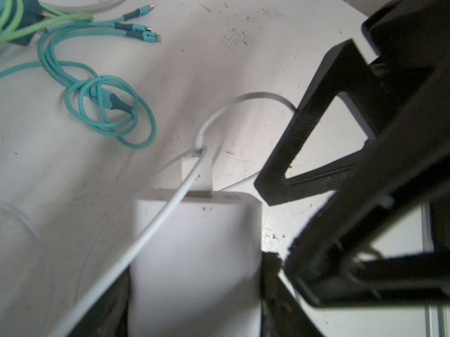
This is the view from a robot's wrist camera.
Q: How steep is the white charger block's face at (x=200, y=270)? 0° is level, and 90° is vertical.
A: 26°
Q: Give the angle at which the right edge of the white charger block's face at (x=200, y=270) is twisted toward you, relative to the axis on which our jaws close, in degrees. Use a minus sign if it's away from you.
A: 2
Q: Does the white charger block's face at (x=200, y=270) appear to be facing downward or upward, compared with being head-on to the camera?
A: Down
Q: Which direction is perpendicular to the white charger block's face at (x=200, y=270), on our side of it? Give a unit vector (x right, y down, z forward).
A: [0.13, 0.08, -0.99]
